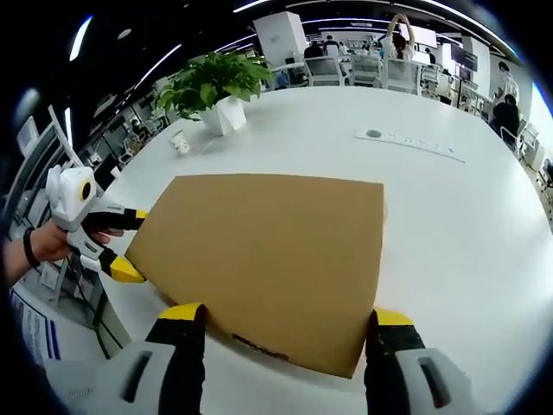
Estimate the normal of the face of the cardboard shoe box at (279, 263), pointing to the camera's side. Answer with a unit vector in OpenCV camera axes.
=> x=-0.26, y=-0.65, z=-0.71
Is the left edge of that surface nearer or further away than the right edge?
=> Further away.
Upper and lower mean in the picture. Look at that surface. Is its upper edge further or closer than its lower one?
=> Further.
